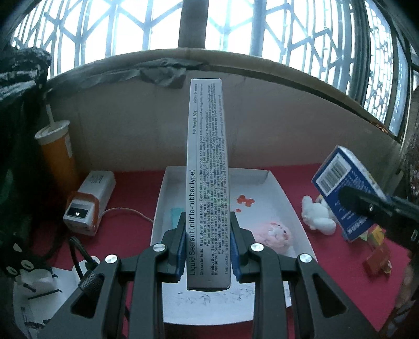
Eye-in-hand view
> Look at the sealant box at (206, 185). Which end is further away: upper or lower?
upper
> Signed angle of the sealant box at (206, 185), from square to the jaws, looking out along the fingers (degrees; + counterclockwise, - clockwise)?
2
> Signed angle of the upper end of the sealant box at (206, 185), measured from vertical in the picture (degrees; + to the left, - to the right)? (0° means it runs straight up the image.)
1
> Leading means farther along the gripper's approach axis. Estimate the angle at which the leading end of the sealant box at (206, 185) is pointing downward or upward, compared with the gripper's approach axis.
58° up
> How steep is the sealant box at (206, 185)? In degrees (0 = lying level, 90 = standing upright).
36°
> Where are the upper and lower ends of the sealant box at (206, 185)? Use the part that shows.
(204, 78) and (209, 290)
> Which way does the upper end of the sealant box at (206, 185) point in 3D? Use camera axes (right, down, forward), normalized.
[-0.03, -0.95, 0.32]
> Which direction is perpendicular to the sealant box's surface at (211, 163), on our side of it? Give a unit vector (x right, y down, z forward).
[0.01, -0.32, -0.95]
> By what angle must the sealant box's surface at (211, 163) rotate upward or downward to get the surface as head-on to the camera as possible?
turn it 20° down
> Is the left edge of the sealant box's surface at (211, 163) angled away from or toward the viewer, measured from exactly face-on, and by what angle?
1° toward
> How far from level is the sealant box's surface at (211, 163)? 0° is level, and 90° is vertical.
37°
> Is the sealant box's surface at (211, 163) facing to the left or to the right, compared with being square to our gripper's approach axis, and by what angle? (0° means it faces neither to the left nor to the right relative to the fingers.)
1° left
